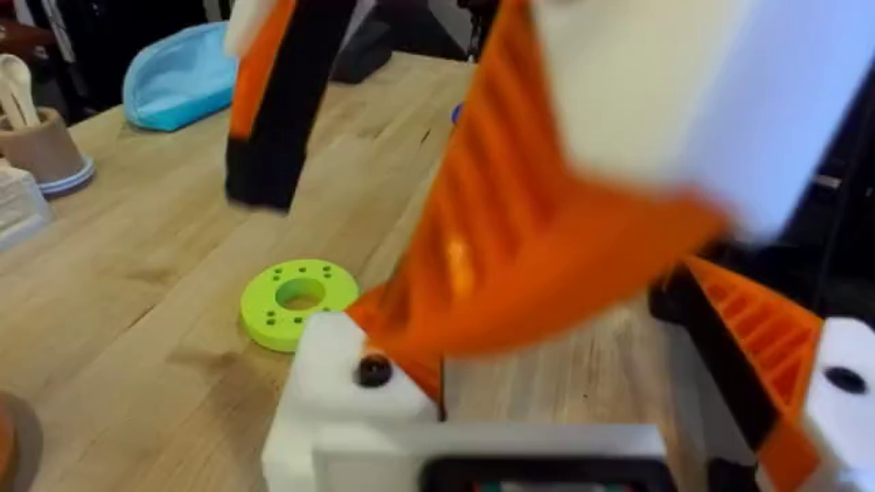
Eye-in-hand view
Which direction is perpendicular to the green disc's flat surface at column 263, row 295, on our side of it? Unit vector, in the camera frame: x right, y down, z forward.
[0.05, -0.78, -0.62]

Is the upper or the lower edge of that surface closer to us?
the lower edge

